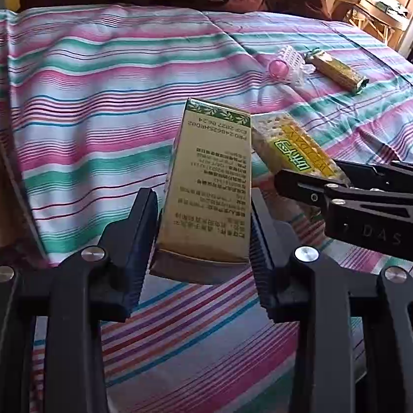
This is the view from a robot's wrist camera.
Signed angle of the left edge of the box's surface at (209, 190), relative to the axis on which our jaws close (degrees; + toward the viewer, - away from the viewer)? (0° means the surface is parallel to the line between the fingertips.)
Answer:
8
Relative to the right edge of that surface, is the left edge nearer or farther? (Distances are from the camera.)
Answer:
nearer
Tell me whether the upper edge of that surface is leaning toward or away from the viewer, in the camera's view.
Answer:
away from the viewer
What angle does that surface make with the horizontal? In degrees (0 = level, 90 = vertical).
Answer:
10 deg
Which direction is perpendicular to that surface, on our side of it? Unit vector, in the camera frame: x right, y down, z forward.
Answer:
[0.18, -0.43, -0.88]
